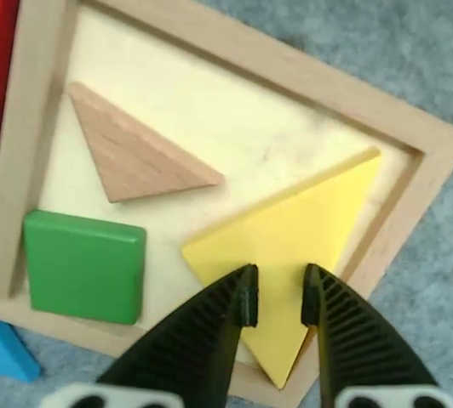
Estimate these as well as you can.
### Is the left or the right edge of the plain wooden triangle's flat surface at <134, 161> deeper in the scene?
left

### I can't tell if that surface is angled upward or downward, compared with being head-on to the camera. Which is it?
down

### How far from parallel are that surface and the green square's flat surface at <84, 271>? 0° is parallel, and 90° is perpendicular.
5 deg

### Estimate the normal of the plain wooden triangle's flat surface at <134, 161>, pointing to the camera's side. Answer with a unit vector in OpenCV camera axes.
(-0.13, 0.31, -0.94)

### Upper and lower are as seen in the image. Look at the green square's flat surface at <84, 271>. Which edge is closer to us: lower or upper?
upper

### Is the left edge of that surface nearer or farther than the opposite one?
farther

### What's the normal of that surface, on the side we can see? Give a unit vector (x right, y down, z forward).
(-0.15, 0.39, -0.91)

